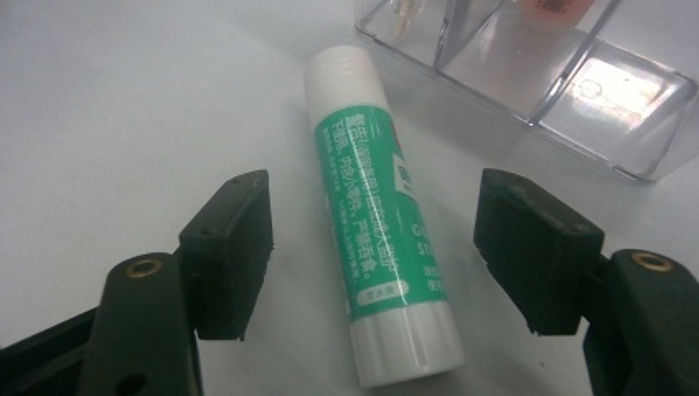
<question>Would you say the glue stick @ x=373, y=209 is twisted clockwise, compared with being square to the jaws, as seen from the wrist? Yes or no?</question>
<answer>no</answer>
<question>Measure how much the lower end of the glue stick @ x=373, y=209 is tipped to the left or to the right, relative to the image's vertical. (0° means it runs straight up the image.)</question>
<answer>14° to the right</answer>
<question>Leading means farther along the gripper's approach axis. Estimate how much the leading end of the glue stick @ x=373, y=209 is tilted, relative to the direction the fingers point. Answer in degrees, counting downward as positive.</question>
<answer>-46</answer>
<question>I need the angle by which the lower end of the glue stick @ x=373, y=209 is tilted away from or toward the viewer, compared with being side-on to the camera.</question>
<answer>28° toward the viewer</answer>
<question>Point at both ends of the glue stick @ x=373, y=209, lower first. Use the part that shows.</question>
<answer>x=416, y=378 and x=332, y=47</answer>
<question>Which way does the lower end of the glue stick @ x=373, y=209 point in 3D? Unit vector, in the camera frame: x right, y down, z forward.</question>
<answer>x=0.20, y=0.88, z=-0.42</answer>
